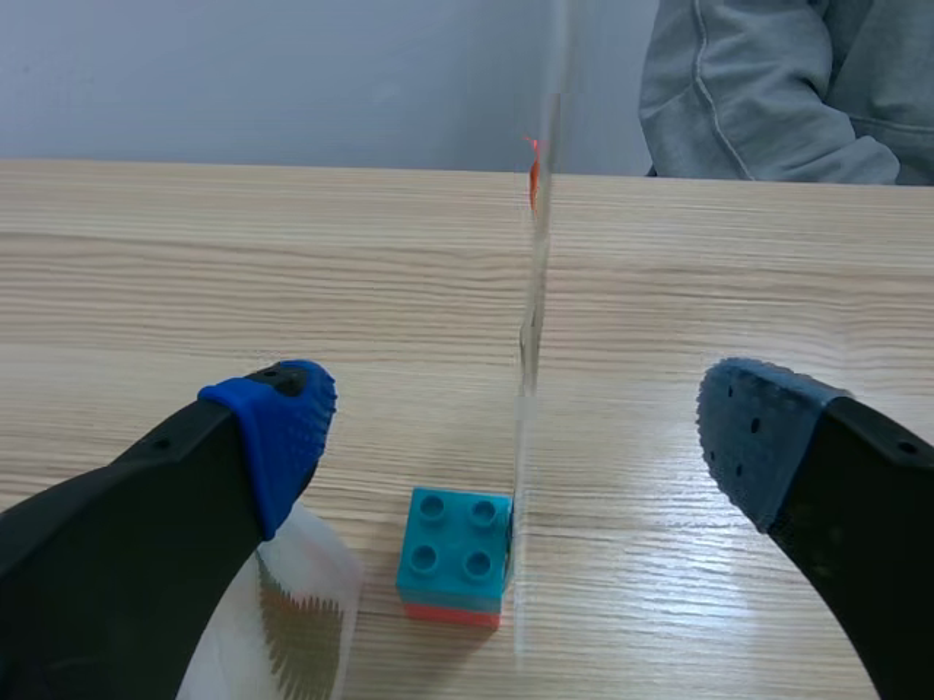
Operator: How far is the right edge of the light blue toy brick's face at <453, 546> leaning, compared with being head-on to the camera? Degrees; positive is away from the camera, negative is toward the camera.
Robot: -5
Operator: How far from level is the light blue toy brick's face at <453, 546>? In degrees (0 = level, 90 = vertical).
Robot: 6 deg
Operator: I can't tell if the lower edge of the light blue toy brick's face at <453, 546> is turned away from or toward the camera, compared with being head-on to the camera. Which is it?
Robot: toward
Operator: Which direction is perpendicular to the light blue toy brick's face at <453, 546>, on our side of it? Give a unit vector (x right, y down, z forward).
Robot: (-0.06, -0.53, -0.84)
